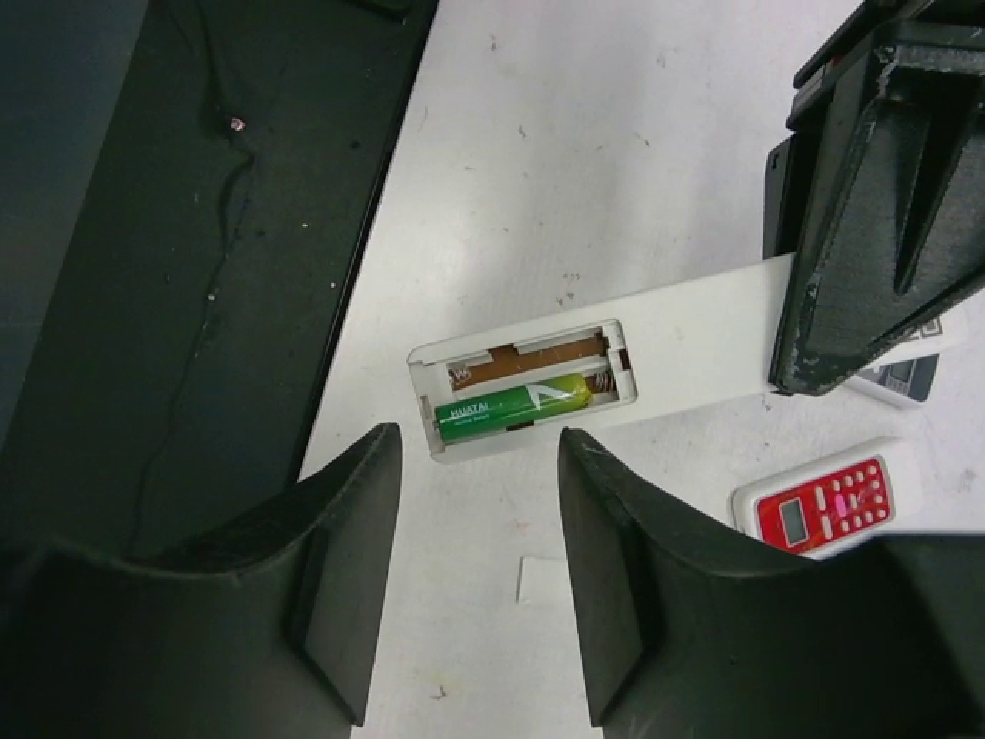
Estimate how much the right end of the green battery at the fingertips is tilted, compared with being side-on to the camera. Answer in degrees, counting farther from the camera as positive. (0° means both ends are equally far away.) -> -2
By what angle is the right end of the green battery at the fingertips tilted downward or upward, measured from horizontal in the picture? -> up by 14°
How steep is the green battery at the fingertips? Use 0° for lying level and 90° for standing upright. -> 17°
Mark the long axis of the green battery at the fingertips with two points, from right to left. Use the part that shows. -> 590,387 and 438,426
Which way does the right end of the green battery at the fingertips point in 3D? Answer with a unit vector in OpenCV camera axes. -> x=0.97, y=-0.25, z=-0.06
